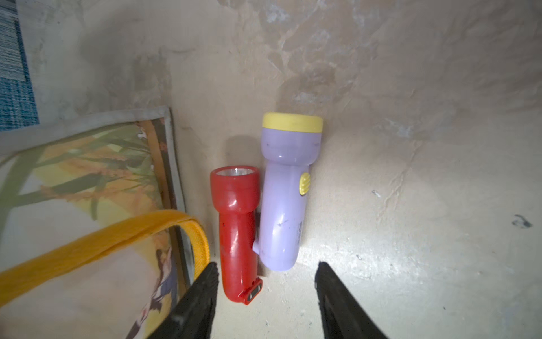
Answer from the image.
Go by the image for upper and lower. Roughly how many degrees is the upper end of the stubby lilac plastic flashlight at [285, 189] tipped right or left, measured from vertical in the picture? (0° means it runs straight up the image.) 7 degrees right
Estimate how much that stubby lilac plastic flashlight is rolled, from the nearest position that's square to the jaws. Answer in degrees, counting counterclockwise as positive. -6
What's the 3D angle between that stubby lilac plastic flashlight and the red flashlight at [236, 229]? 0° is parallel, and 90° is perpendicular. 6 degrees
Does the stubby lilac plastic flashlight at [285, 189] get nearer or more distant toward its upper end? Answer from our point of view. nearer
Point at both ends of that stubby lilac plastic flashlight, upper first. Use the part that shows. [294, 114] and [275, 270]
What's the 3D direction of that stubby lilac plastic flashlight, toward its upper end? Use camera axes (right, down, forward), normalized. (0.11, -0.96, -0.27)
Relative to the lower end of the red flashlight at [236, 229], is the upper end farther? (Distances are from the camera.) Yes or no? no
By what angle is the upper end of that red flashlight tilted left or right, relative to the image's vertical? 3 degrees left
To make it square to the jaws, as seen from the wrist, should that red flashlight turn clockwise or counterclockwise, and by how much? turn it 1 degree clockwise
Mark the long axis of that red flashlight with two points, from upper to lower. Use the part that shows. [233, 165] and [240, 305]
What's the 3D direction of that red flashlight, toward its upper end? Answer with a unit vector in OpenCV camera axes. (-0.01, -0.97, -0.26)
